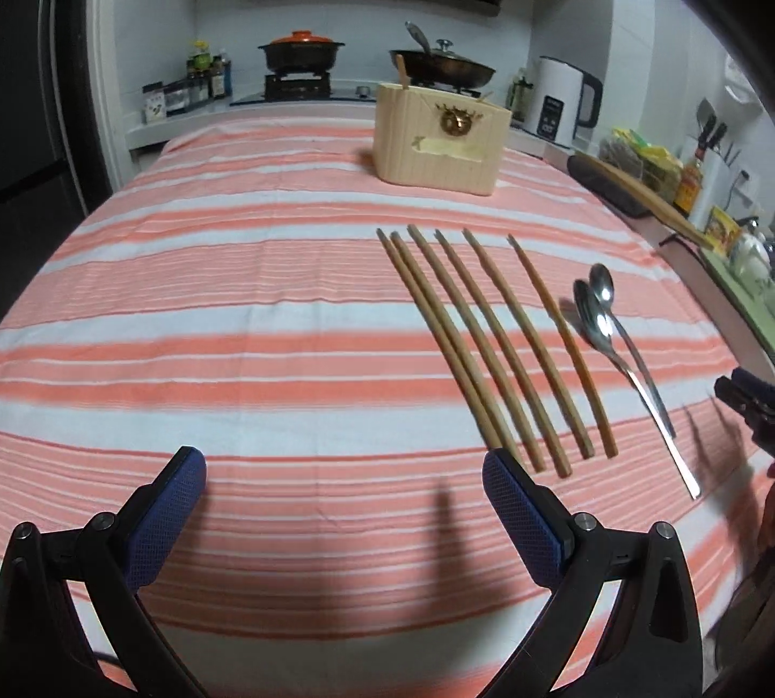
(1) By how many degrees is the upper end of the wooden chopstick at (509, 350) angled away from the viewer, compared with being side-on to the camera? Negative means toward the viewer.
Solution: 36
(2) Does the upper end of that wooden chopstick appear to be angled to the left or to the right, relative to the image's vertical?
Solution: Left
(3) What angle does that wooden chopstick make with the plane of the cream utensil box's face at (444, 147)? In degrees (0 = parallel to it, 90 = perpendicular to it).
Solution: 84°
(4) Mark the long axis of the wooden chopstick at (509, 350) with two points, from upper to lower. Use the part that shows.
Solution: (435, 231) and (565, 477)
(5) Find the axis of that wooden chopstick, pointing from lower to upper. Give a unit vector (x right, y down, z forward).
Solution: (-0.21, -0.75, 0.62)
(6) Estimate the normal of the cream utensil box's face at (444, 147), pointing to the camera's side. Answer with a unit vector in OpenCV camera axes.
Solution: (0.11, 0.76, -0.64)
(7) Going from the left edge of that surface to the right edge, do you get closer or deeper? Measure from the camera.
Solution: Deeper
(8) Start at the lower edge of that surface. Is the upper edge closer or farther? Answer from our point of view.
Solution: Closer
